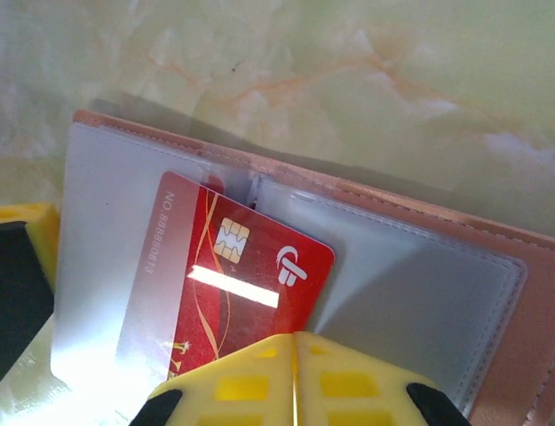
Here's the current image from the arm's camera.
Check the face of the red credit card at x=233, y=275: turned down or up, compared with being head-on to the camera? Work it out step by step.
Normal (right, down, forward): [-0.38, 0.11, -0.92]
Result: Down.

